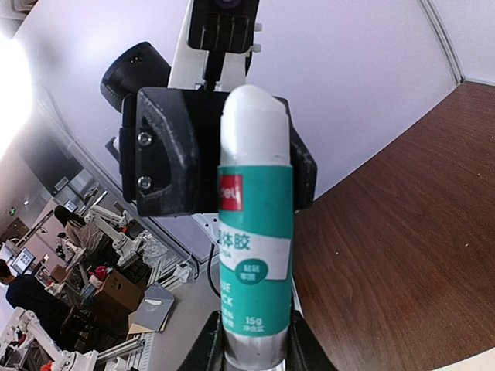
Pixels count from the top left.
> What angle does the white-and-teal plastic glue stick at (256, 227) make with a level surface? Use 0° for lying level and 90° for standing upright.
46°.
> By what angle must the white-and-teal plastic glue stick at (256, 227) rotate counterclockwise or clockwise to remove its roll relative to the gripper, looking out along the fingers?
Turn it 1° CCW.
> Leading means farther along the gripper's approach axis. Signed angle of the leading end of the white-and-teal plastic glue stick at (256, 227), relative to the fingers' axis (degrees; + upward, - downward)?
69
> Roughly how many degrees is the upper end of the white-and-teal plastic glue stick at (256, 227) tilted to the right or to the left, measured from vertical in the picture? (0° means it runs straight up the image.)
0°.
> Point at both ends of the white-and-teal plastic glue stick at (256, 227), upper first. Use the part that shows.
(255, 85) and (255, 369)
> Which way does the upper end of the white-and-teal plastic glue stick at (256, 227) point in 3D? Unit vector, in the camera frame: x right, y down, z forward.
x=0.00, y=-1.00, z=-0.06
